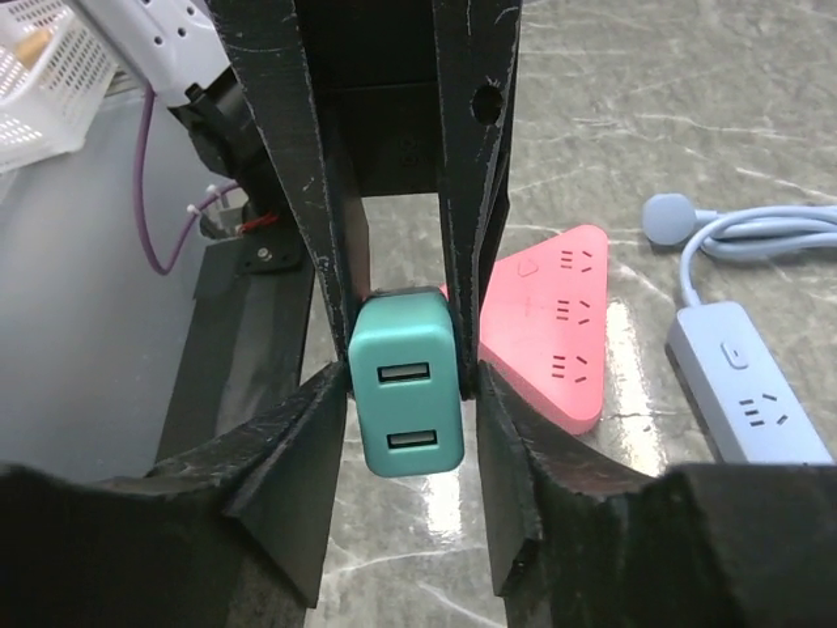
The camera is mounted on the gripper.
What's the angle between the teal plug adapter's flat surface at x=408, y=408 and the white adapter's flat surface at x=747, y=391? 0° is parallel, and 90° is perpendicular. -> 50 degrees
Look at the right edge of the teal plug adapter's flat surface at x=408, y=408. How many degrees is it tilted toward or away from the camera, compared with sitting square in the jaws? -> 0 degrees
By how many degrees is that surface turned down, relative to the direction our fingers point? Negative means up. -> -34
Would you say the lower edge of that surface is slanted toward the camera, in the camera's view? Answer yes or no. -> no
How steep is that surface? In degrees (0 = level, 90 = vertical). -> 49 degrees
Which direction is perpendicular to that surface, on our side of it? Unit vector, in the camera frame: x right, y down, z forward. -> [-0.03, 0.29, -0.96]
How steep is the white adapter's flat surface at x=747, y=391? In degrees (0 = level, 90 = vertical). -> 9 degrees
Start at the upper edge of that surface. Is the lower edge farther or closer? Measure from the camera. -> closer
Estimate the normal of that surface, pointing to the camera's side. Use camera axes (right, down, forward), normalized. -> [-0.13, -0.54, -0.83]
